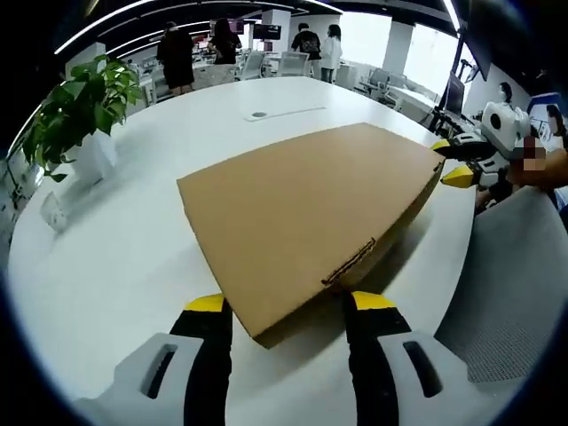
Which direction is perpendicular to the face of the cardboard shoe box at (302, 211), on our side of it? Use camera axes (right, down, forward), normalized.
(-0.03, -0.68, -0.73)
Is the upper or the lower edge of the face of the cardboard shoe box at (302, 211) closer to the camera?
Lower.
